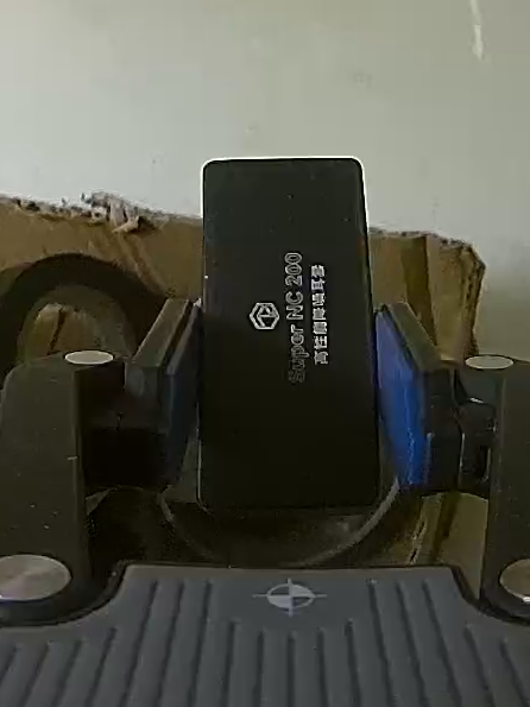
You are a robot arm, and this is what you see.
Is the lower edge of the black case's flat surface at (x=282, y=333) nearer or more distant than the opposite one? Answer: Nearer.
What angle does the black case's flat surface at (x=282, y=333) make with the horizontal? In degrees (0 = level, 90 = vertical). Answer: 12°.
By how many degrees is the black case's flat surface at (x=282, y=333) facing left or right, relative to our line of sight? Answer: Left by 1°.
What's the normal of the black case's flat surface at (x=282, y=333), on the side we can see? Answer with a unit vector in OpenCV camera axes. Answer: [-0.04, -0.34, -0.94]
